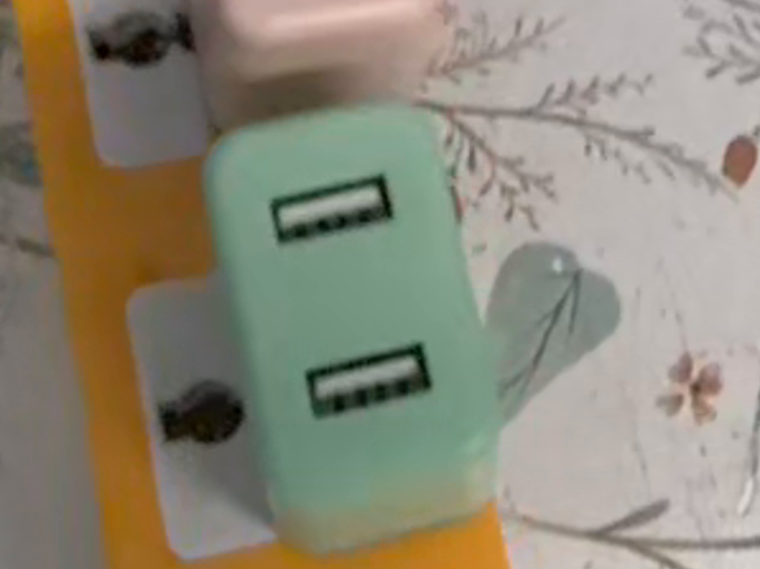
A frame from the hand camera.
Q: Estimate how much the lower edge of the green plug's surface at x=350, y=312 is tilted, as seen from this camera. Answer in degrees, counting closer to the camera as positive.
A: 12
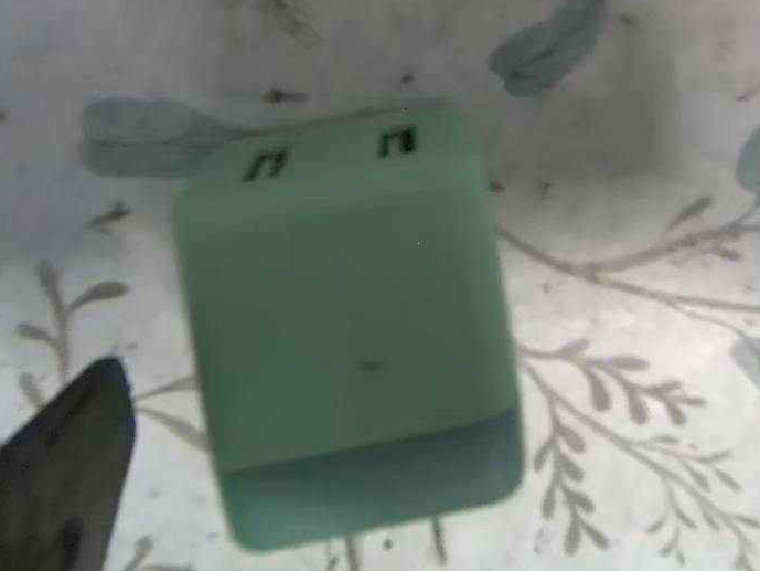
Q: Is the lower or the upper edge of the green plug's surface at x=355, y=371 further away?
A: Lower
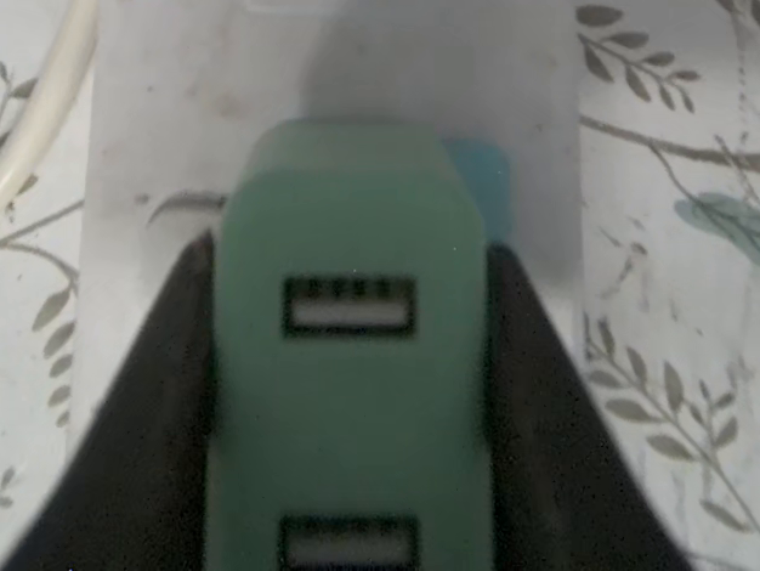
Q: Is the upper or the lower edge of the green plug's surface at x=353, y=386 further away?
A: Lower
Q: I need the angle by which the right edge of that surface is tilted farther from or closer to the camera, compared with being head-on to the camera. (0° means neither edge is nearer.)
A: Farther by 2°
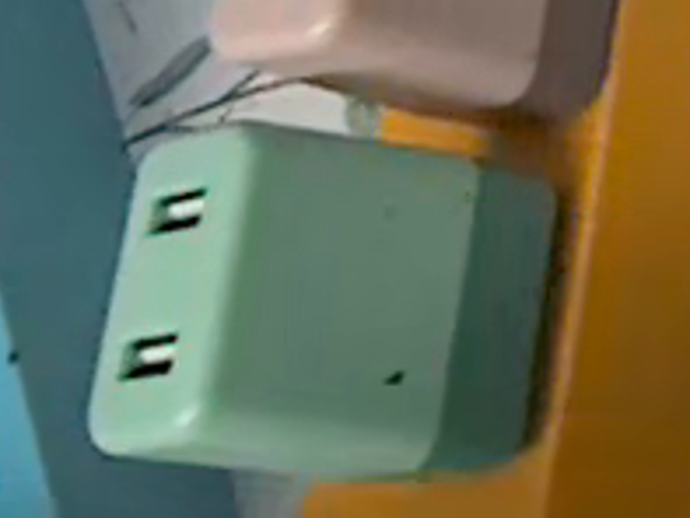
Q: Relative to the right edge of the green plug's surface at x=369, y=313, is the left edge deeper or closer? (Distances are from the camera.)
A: Closer
